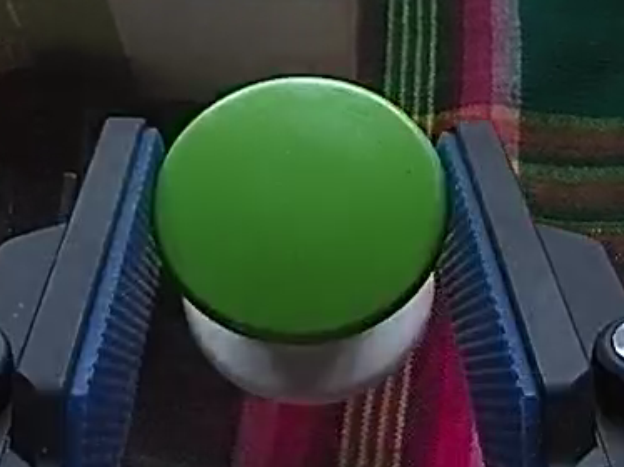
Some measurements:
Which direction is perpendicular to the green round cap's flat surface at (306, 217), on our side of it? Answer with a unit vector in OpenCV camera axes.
[-0.05, -0.30, -0.95]
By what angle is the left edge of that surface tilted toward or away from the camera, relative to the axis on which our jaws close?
5 degrees away
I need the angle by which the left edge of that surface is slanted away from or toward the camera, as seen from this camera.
4 degrees away
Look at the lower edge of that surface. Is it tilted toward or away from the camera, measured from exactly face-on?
toward
